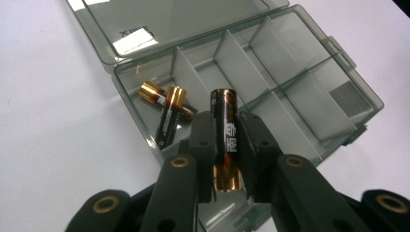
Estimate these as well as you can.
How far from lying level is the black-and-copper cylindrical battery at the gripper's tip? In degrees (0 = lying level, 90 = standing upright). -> 1 degree.
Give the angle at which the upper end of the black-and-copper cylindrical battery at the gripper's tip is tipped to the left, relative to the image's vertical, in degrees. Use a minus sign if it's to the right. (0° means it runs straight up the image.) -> 2
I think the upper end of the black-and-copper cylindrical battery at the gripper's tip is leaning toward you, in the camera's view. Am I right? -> No.
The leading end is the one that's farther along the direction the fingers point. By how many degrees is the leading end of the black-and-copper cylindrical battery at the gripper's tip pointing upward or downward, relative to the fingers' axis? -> Upward by 51 degrees.
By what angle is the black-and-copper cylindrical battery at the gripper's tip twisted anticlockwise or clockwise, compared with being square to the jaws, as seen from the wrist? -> 0 degrees.
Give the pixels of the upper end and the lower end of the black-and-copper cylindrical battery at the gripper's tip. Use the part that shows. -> (224, 89) and (228, 190)
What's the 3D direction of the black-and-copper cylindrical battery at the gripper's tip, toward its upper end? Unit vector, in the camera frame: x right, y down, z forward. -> [0.00, -0.93, 0.37]
